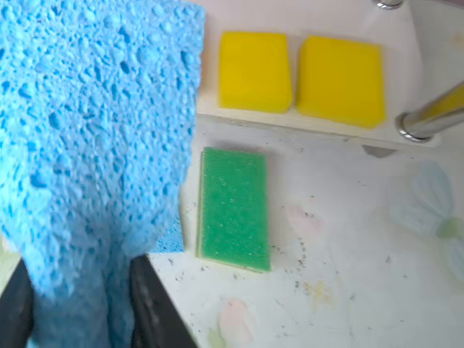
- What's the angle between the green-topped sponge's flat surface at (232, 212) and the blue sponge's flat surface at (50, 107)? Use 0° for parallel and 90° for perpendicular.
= 19°
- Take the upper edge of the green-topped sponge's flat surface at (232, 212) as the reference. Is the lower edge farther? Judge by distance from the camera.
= no
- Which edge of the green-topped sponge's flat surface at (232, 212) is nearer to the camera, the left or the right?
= the left edge
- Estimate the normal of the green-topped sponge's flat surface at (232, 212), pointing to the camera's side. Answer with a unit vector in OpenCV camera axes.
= [0.20, -0.24, -0.95]
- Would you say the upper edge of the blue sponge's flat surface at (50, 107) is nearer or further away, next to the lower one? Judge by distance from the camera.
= further away
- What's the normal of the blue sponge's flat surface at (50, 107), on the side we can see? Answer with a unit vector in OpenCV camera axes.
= [0.51, -0.19, -0.84]
